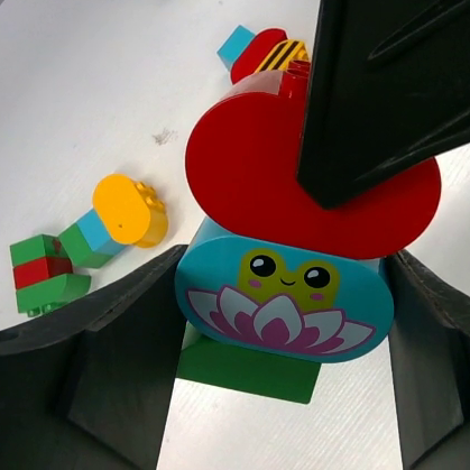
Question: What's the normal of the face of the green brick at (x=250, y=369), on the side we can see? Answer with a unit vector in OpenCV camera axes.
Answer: x=-0.12, y=0.17, z=-0.98

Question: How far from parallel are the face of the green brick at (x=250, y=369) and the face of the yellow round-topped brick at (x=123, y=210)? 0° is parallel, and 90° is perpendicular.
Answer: 20 degrees

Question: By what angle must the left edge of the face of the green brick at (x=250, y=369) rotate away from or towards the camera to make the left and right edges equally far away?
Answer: turn it towards the camera by 5 degrees

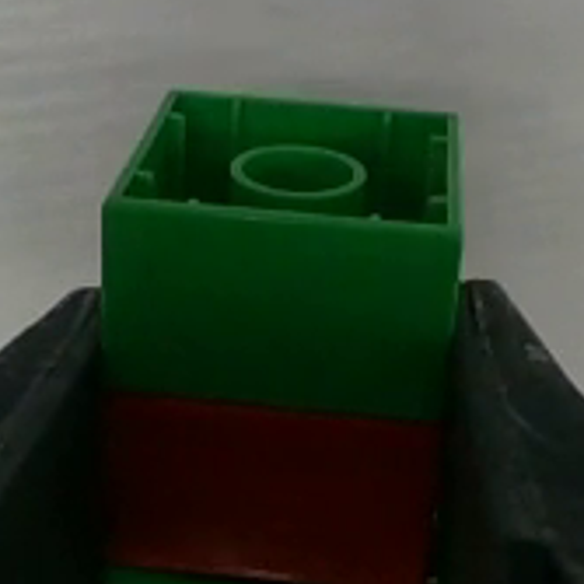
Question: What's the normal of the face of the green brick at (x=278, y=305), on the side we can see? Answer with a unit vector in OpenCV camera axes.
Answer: x=-0.09, y=0.43, z=-0.90

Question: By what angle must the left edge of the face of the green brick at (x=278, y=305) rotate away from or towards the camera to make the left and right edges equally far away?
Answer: turn it towards the camera by 6 degrees

